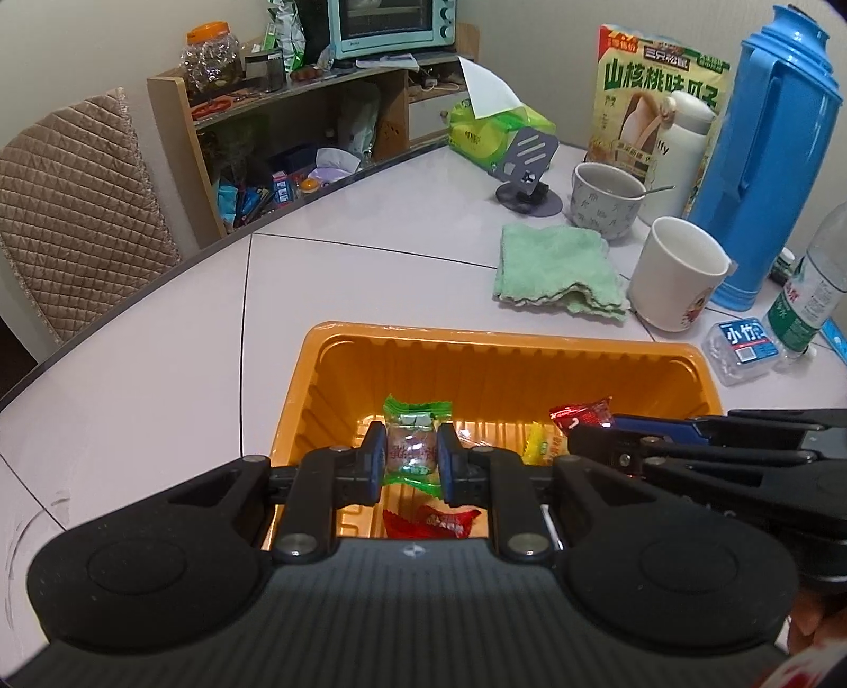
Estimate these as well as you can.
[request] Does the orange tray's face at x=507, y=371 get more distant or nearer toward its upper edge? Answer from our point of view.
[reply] nearer
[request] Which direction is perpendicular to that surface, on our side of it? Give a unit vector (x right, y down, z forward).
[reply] [-0.07, 0.59, -0.80]
